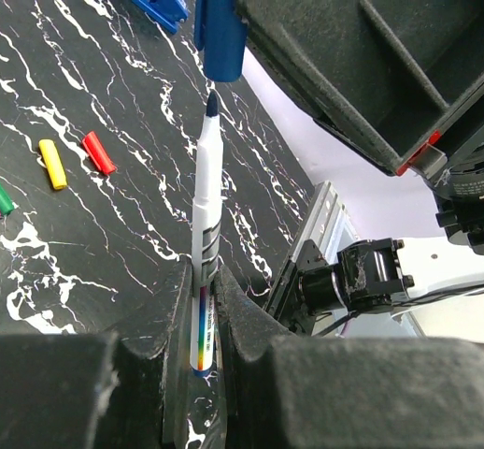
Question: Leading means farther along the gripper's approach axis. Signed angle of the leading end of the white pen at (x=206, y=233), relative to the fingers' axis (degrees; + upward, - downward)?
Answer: 69

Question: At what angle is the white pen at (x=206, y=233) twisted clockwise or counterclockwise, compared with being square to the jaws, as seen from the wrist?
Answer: 3° CW.

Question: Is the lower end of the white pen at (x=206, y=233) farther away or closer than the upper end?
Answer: Farther away.

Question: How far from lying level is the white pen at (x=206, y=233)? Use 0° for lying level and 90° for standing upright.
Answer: 38°.

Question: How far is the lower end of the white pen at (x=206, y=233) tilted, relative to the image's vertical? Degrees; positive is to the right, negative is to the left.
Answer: -3

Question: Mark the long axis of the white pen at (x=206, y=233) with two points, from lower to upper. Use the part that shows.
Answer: (x=199, y=375) and (x=213, y=92)

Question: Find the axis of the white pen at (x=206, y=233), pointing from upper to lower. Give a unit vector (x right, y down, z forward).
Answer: [-0.09, 0.88, 0.47]

